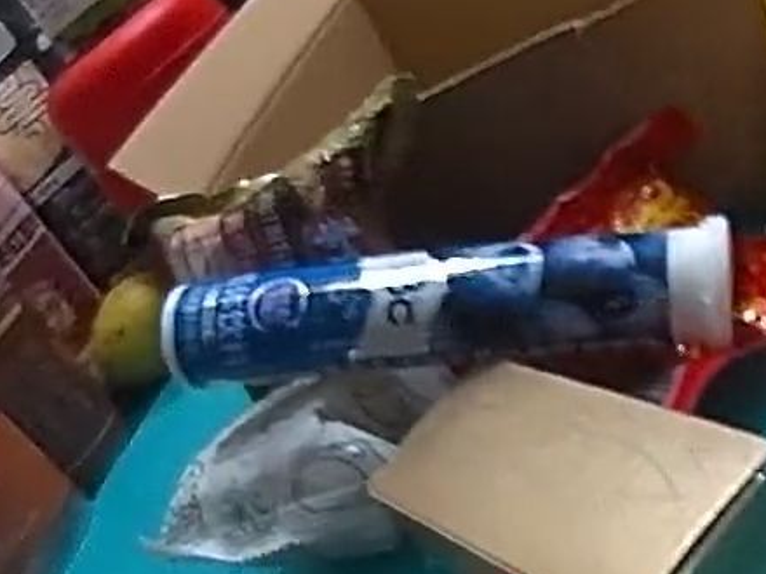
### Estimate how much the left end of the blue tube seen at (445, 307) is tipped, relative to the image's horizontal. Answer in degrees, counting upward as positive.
-6

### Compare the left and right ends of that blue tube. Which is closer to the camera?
Right.

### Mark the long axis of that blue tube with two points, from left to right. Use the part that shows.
(162, 342) and (731, 283)

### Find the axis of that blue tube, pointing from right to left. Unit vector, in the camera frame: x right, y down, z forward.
x=-0.94, y=0.10, z=0.31

